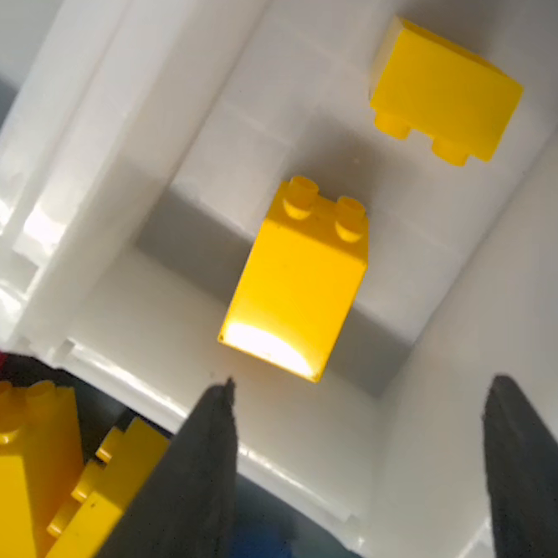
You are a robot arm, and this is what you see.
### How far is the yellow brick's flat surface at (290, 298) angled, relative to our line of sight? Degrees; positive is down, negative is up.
28

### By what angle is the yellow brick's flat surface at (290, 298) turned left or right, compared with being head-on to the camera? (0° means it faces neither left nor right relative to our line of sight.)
8 deg left.

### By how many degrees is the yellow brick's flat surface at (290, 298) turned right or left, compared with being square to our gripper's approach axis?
2 deg left.

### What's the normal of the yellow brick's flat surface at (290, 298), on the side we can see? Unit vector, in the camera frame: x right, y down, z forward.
x=-0.14, y=0.44, z=-0.89

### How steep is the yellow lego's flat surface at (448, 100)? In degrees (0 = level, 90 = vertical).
5 deg.

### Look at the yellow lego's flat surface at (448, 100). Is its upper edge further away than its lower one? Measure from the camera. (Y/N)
N

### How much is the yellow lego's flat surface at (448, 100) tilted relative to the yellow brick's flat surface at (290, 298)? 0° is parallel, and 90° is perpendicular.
5 deg.

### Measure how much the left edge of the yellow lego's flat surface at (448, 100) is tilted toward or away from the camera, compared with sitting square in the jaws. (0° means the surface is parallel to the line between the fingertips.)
2 deg away from the camera.

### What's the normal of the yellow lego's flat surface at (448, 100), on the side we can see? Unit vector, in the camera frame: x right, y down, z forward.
x=-0.12, y=0.52, z=-0.85

